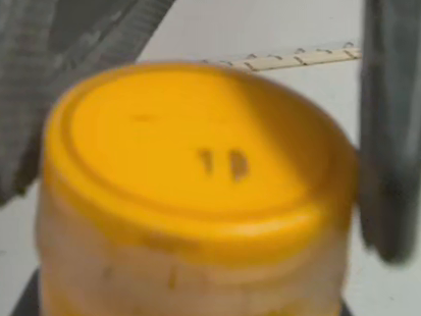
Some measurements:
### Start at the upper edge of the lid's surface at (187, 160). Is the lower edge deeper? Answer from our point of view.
no

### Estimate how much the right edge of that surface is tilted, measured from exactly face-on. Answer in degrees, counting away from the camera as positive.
6

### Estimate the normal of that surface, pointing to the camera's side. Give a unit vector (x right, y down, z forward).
(0.08, -0.77, -0.63)

